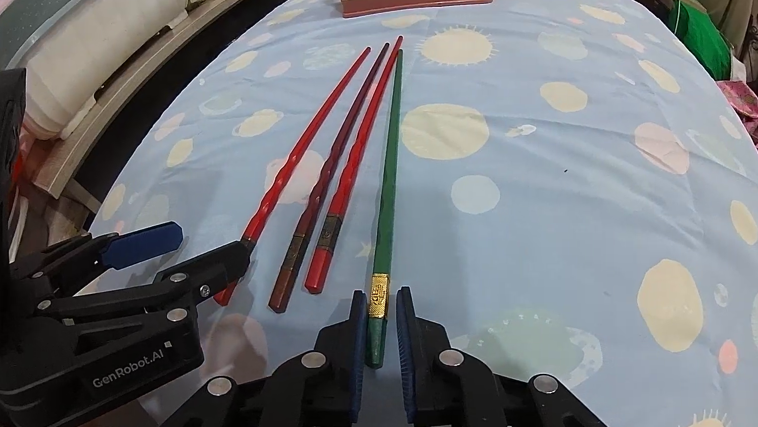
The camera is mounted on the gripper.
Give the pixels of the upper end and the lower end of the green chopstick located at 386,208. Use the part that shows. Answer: 400,49 and 372,368
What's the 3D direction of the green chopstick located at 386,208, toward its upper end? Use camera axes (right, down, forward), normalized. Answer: x=0.09, y=-0.84, z=0.54
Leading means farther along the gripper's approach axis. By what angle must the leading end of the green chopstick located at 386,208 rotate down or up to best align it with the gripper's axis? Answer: Turn it 45 degrees down
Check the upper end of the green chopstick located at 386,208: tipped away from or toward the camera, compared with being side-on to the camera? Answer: Away
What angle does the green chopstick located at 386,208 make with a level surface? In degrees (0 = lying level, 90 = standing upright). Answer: 1 degree
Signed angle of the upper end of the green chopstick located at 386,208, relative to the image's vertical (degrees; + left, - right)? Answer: -5
